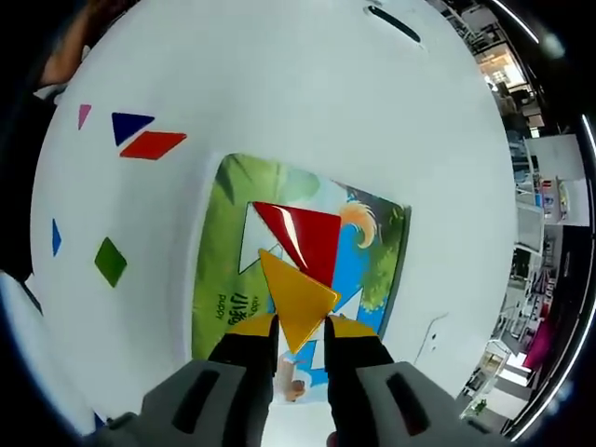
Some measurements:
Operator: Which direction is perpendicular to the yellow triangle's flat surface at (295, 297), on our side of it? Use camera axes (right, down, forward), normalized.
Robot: x=0.06, y=-0.12, z=-0.99
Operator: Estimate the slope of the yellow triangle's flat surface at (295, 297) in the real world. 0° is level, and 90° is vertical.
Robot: 15°
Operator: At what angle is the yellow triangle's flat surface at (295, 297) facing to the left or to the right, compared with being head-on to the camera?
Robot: 3° right
